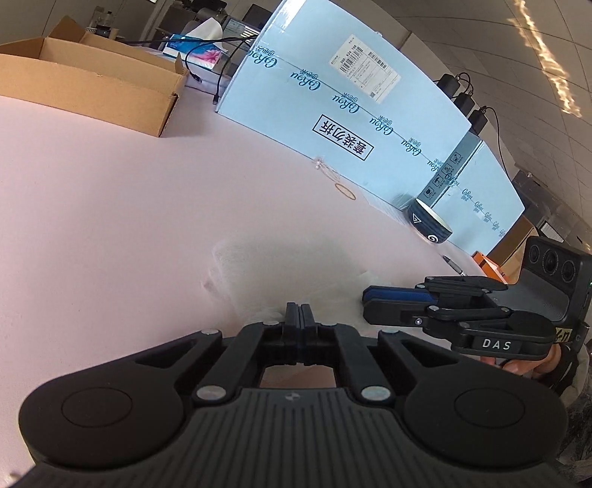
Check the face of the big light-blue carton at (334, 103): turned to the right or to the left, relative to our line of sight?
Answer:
Right
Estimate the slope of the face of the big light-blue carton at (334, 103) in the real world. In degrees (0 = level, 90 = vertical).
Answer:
90 deg
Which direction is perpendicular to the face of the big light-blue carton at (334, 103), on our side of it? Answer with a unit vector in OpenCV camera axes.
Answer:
x=0.15, y=0.62, z=-0.77
